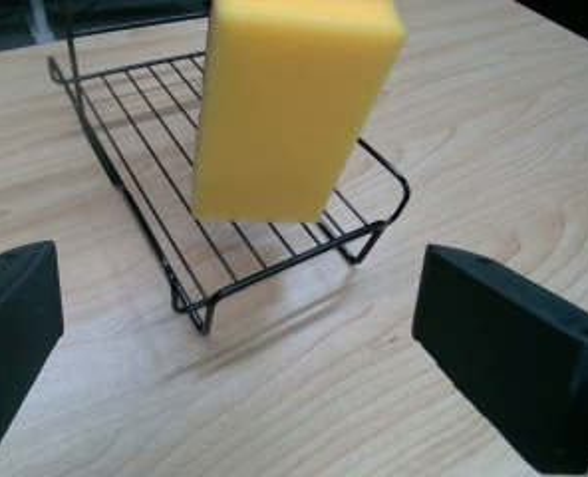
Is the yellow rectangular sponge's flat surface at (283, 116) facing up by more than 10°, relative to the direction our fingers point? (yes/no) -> no
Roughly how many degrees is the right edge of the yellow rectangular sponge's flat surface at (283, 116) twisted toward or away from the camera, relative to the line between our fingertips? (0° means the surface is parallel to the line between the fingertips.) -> 2° away from the camera
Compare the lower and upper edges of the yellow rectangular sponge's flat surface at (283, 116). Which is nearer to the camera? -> the upper edge
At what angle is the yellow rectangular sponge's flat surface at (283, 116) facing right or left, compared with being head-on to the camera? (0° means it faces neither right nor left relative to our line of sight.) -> 12° right
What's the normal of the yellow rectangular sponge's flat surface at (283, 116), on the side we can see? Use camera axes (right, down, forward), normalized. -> (0.17, 0.78, -0.60)
